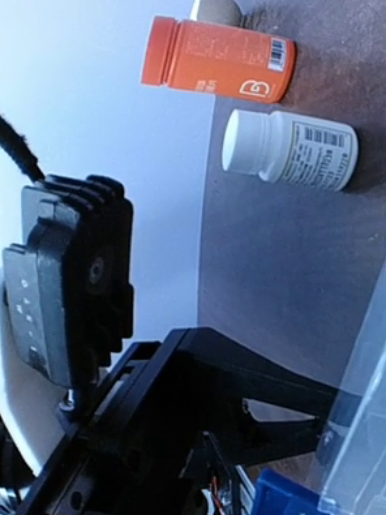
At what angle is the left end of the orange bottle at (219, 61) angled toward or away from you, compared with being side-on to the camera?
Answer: Toward by 7 deg.
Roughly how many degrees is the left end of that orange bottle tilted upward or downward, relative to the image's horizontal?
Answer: Up by 12 deg.
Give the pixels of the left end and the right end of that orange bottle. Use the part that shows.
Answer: (146, 48) and (291, 78)
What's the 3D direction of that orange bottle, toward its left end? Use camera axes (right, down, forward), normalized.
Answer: (-0.99, -0.09, -0.14)
